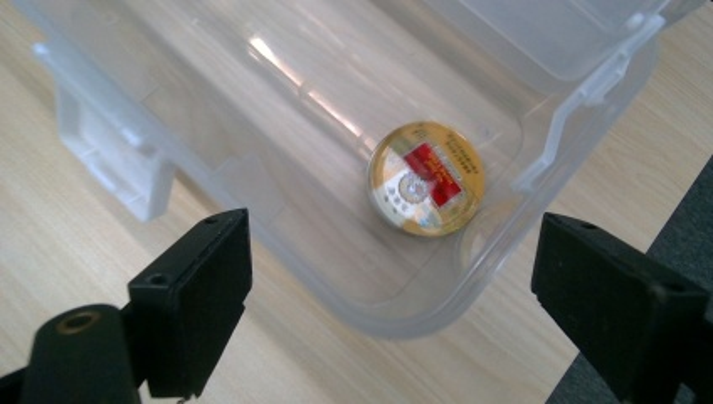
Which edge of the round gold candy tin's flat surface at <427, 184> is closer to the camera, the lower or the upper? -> the lower edge
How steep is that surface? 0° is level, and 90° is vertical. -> 7 degrees
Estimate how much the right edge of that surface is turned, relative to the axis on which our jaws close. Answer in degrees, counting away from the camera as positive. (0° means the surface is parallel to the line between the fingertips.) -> -3
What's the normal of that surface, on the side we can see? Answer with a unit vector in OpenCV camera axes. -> (-0.04, -0.15, -0.99)
